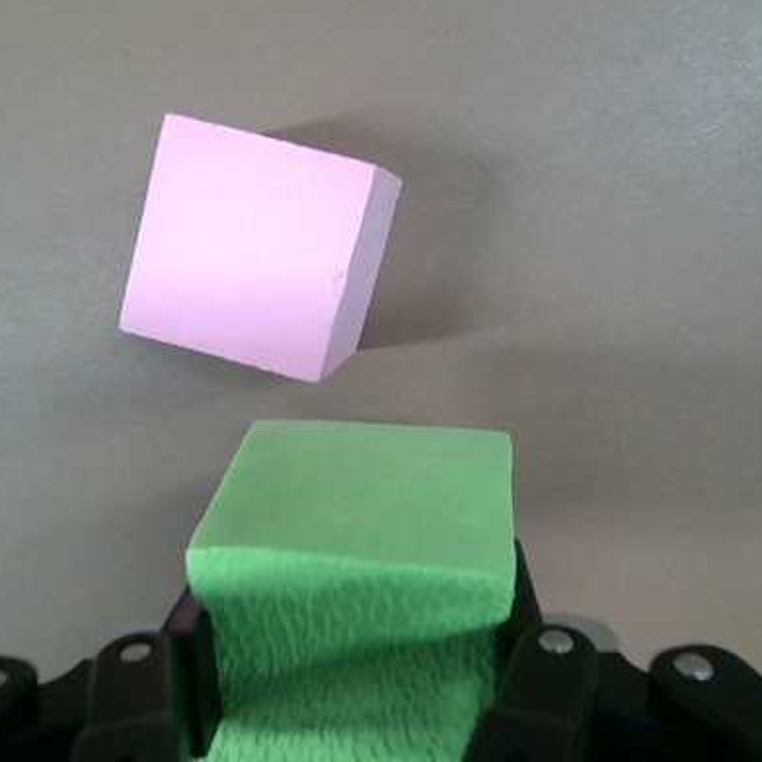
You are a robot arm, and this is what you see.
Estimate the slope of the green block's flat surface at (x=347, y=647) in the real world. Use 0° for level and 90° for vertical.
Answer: 5°
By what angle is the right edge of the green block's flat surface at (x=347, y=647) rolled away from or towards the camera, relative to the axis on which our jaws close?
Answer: towards the camera by 7°
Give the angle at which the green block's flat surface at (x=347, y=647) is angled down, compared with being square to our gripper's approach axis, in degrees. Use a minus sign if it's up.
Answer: 4
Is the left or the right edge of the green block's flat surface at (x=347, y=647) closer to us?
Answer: the right edge
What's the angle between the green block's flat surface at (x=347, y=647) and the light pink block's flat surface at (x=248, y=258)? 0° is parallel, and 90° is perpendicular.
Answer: 6°
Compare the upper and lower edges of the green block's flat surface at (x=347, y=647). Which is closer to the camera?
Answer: the upper edge
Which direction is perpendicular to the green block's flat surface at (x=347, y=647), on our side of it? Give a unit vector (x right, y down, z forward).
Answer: x=-0.15, y=0.29, z=-0.95
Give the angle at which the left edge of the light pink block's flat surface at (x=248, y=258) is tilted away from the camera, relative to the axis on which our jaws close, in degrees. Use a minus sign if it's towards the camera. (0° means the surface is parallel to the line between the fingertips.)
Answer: 5
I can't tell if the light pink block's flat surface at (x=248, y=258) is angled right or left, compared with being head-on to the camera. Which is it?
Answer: left
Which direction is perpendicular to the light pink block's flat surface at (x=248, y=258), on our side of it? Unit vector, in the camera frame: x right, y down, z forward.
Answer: x=-0.13, y=0.19, z=-0.97
